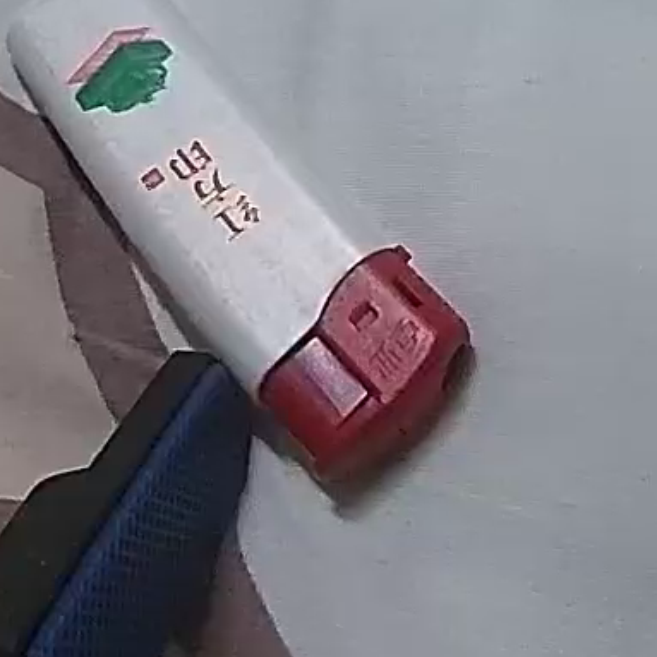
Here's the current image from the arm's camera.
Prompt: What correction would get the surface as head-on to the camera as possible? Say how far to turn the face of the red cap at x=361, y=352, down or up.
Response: Turn it 21° down.

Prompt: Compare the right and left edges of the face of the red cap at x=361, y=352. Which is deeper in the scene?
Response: The left edge.

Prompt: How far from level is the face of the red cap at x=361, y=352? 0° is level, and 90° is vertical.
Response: 5°.

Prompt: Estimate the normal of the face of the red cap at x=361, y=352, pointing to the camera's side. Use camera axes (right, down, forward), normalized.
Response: x=-0.17, y=-0.38, z=-0.91

